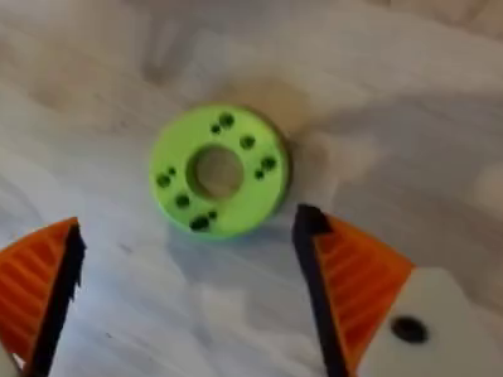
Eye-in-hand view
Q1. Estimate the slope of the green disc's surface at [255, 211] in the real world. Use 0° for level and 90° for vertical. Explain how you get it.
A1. Normal (right, down, forward): [-0.15, 0.02, -0.99]
Up: [-0.15, 0.02, -0.99]
Result: 0°.

